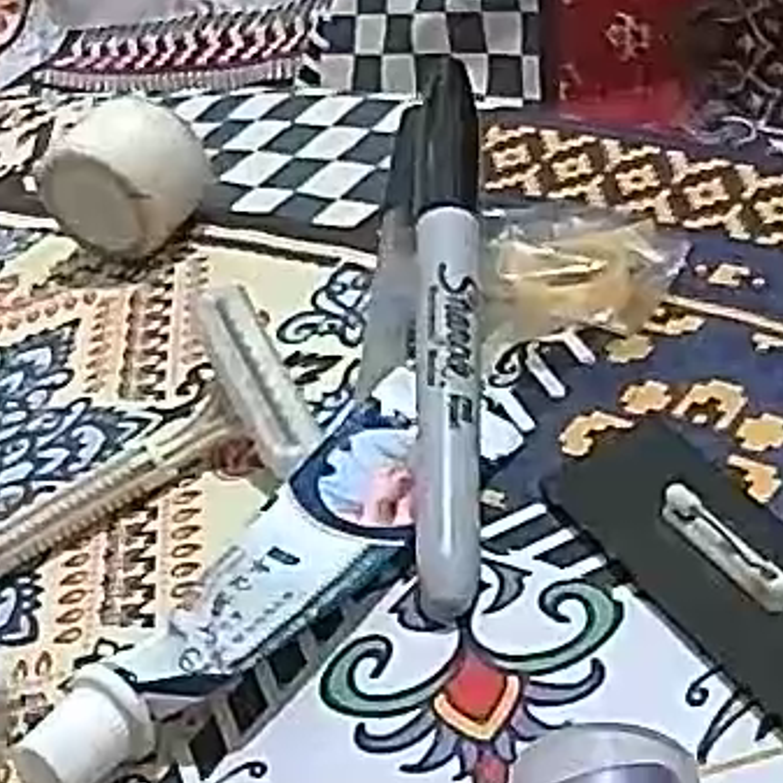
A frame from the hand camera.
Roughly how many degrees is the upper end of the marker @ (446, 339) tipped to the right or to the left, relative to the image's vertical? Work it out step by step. Ends: upper (447, 56); lower (449, 624)
Result: 0 deg
